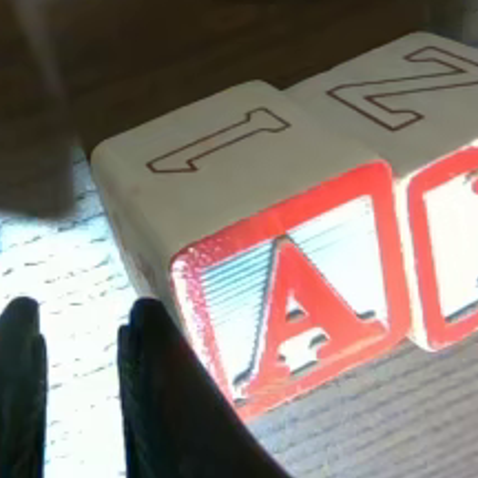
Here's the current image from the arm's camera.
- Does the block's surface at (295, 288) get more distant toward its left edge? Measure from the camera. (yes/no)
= No
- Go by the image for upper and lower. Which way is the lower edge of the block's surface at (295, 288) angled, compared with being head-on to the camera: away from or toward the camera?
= Away from the camera
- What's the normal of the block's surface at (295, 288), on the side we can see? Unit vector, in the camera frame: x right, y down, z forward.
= (0.45, 0.45, -0.77)
